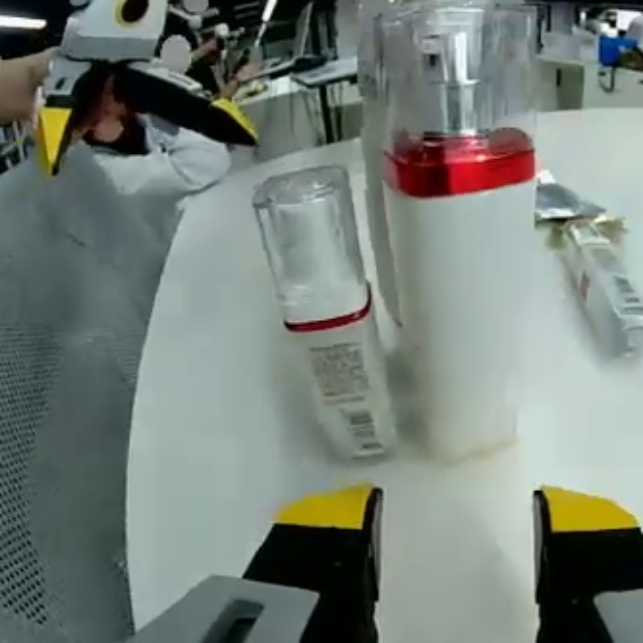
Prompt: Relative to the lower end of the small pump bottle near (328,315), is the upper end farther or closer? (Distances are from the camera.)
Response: closer

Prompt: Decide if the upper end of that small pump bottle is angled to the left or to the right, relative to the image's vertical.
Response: left

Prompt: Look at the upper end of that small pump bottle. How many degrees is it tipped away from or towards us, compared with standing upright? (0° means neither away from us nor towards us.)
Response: away by 4°

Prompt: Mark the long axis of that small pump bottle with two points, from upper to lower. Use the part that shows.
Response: (299,168) and (369,459)

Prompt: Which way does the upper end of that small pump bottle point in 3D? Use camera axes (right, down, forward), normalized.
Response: x=-0.21, y=-0.82, z=-0.53

